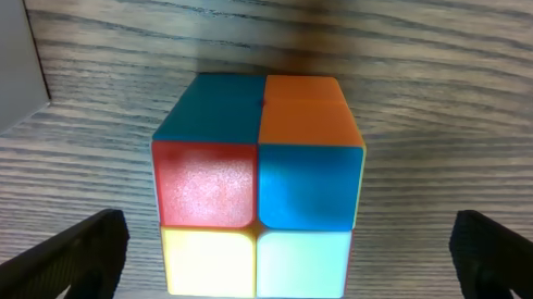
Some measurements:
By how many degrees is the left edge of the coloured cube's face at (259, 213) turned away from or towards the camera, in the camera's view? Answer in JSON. {"direction": "away", "degrees": 4}
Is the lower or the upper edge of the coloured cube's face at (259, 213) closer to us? upper
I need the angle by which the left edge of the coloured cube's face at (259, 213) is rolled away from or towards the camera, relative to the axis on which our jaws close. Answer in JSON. {"direction": "towards", "degrees": 1}
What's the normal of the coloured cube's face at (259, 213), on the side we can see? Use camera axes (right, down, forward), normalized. x=-0.04, y=0.48, z=-0.87
